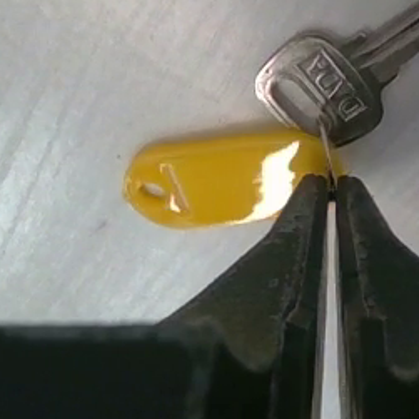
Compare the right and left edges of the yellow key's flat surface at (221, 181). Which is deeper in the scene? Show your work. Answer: Normal (right, down, forward): x=-0.20, y=0.63, z=-0.75
Result: Left.
